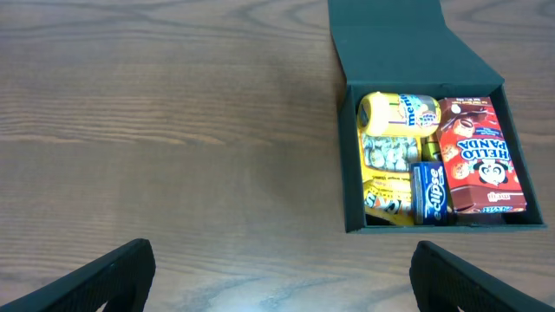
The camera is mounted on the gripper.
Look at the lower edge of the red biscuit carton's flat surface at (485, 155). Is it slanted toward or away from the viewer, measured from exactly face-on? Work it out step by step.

Normal (right, down, forward): x=-0.02, y=-0.39, z=-0.92
Result: Toward.

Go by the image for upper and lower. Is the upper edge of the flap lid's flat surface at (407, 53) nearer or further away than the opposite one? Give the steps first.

Normal (right, down, forward): x=-0.01, y=-0.71, z=-0.70
Result: Further away.

